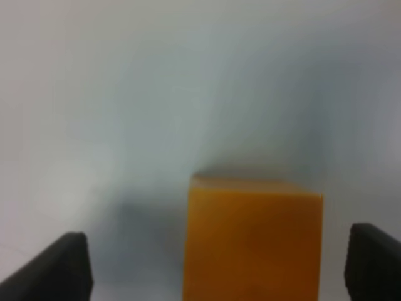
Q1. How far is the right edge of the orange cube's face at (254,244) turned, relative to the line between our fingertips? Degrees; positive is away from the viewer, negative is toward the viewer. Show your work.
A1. Normal (right, down, forward): x=0.02, y=-0.01, z=-1.00
Line between the fingertips: x=1.00, y=-0.01, z=0.00
Result: 1

